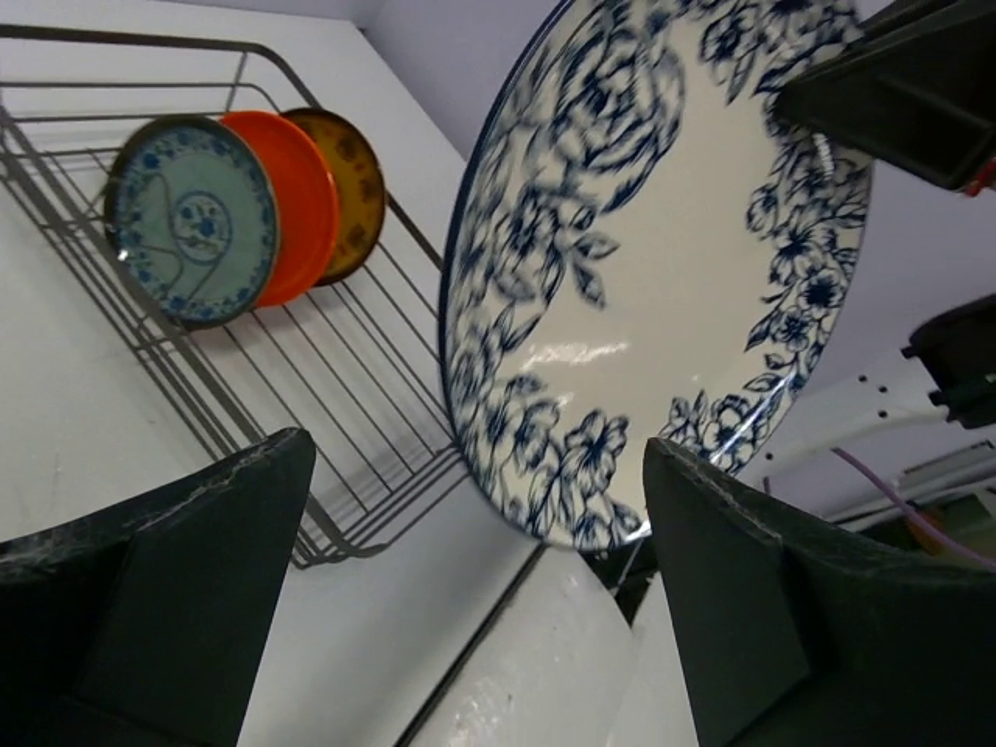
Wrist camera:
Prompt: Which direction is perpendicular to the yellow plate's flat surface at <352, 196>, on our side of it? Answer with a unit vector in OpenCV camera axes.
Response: (-0.04, 0.22, -0.97)

